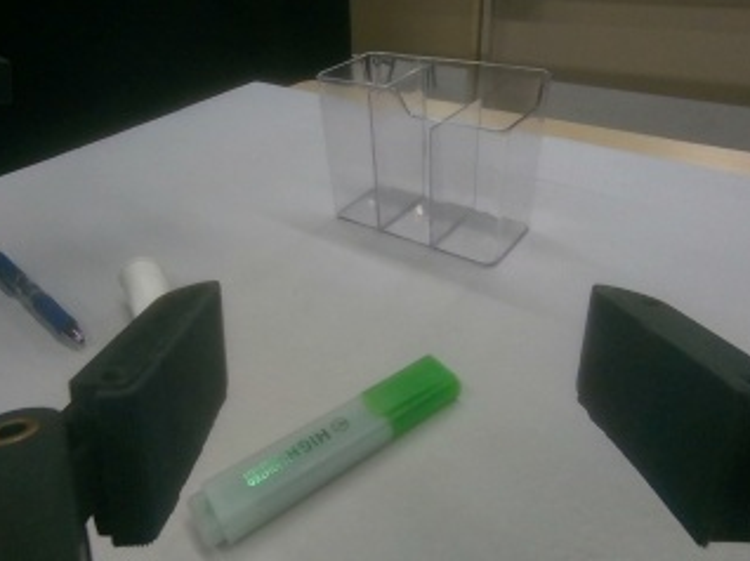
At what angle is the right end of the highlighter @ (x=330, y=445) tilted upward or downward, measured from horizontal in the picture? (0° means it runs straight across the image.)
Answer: 32° upward
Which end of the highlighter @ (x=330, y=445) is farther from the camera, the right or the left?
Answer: the right end
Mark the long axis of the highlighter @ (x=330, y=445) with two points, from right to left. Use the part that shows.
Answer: (x=451, y=370) and (x=196, y=527)
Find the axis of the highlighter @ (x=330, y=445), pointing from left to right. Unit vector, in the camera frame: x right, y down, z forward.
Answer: [0.80, -0.38, 0.46]
